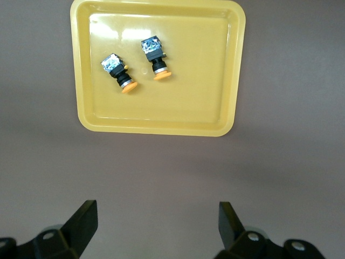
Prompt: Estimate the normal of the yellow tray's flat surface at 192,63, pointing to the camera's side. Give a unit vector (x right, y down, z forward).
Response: [-0.02, 0.26, -0.96]

